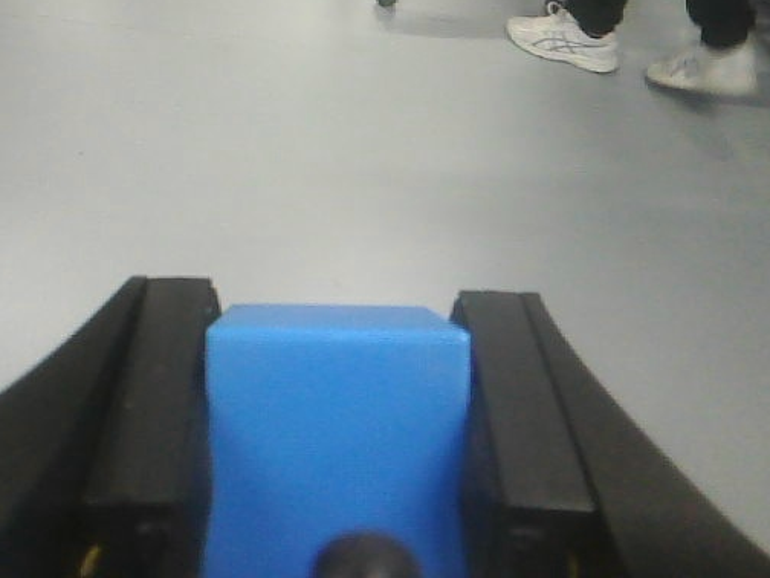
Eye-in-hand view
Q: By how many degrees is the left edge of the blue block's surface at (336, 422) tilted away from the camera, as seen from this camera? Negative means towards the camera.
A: -3
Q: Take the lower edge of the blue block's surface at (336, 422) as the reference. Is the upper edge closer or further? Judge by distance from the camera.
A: closer
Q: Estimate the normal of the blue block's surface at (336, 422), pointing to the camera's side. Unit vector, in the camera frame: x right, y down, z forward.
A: x=0.11, y=0.20, z=-0.97
